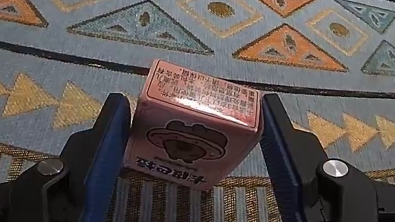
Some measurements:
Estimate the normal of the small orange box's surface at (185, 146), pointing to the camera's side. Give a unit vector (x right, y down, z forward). (-0.17, 0.76, -0.62)
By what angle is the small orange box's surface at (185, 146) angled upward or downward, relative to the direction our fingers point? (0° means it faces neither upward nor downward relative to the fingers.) down by 20°
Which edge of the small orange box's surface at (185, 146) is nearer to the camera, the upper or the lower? upper
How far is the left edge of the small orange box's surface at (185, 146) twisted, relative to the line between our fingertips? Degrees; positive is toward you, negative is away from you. -11
